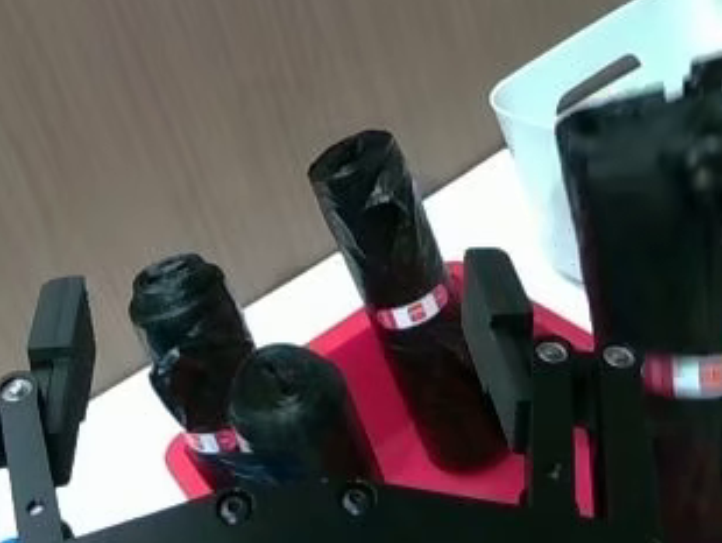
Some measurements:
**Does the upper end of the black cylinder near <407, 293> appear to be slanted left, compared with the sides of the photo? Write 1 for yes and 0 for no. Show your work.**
Ends: upper <355, 134>; lower <465, 472>
Result: 1

